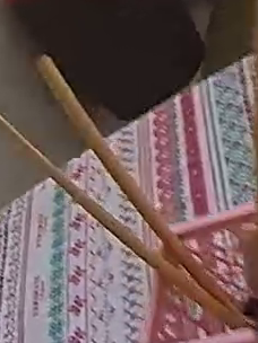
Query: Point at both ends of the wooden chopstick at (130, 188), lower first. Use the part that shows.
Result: (232, 312) and (39, 57)
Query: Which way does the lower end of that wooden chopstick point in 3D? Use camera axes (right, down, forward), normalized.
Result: x=0.62, y=0.76, z=-0.19
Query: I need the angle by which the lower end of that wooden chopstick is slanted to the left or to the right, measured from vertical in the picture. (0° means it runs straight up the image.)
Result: 37 degrees right
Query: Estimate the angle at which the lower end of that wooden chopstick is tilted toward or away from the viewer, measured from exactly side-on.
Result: 10 degrees toward
